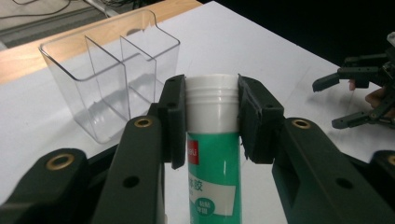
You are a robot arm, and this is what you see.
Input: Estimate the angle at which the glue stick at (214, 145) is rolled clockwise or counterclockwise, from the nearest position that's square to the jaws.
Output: 0 degrees
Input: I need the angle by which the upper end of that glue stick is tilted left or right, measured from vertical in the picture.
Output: 0 degrees
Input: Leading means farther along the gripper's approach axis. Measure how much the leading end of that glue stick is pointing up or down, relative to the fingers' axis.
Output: 71 degrees up
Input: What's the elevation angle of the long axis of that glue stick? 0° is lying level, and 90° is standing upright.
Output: 37 degrees
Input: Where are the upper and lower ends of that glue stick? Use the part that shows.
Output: (213, 74) and (214, 223)
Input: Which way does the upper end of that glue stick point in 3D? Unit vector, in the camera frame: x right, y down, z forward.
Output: [-0.01, -1.00, 0.03]
